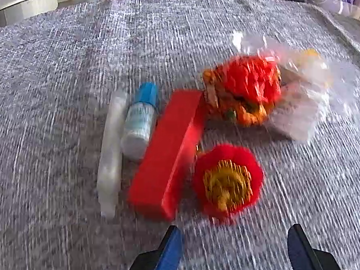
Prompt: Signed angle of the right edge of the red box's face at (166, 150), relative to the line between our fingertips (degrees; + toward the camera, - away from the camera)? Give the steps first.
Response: Normal (right, down, forward): [-0.14, -0.60, -0.79]
Line between the fingertips: [0.98, -0.01, -0.22]
Result: -2

